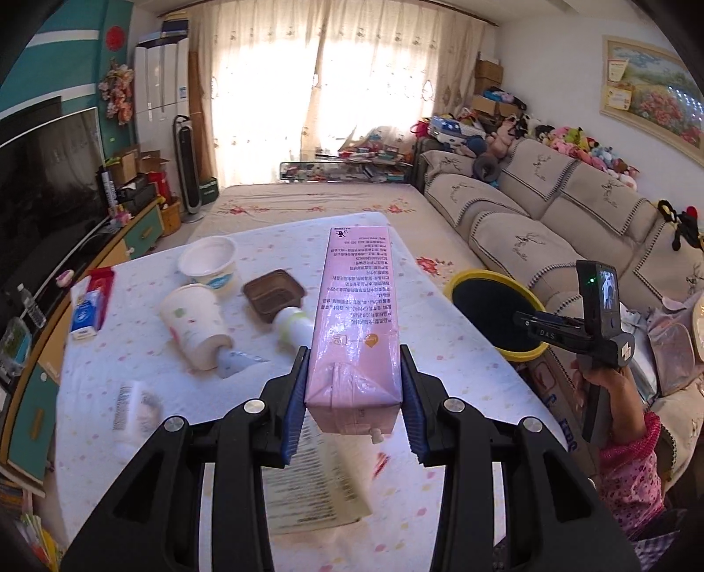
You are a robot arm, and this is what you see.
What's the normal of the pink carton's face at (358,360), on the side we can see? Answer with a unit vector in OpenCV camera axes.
[-0.03, -0.63, -0.78]
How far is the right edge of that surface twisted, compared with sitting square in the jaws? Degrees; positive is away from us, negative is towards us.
-3
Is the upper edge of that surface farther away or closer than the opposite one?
Farther away.
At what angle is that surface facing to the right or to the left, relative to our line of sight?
1° to the left.
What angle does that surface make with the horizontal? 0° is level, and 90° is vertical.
12°.
